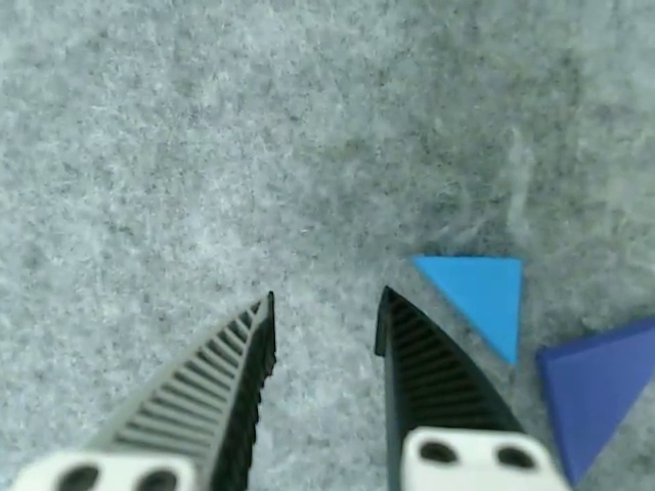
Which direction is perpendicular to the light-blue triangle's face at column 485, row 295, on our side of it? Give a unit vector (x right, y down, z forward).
[-0.01, 0.20, -0.98]

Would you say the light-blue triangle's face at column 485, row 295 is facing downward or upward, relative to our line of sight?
down

